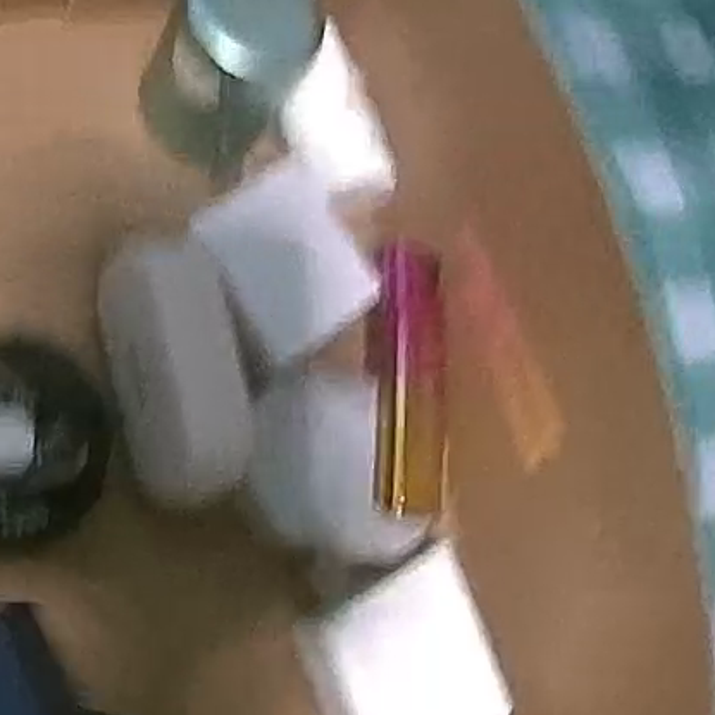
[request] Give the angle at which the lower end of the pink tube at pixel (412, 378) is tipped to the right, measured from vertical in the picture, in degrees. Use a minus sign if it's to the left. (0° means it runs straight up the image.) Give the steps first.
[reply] Ends: lower (411, 518); upper (406, 239)
Result: 1
